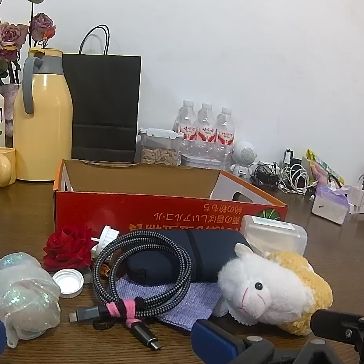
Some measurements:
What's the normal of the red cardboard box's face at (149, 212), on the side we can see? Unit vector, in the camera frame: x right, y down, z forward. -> (0.34, 0.28, -0.90)
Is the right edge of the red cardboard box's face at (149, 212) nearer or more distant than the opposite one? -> more distant
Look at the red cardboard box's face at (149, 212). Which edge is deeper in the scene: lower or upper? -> lower
